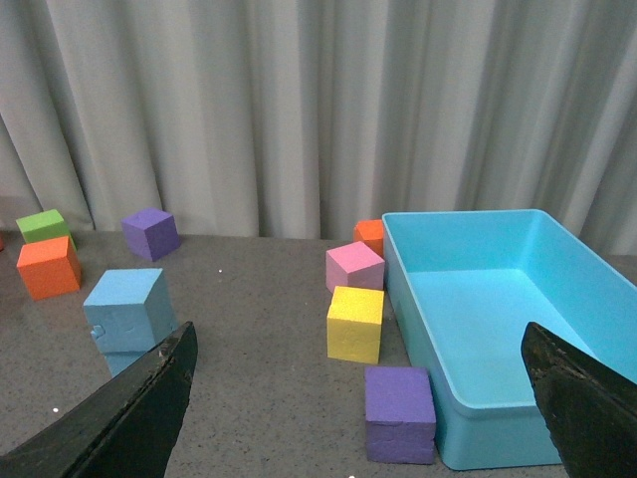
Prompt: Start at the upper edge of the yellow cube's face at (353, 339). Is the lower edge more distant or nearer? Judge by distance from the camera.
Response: More distant.

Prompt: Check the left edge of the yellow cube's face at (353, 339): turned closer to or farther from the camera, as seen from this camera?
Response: Farther.

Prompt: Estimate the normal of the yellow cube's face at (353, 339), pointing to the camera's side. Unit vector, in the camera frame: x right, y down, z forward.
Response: (-0.20, 0.49, -0.85)

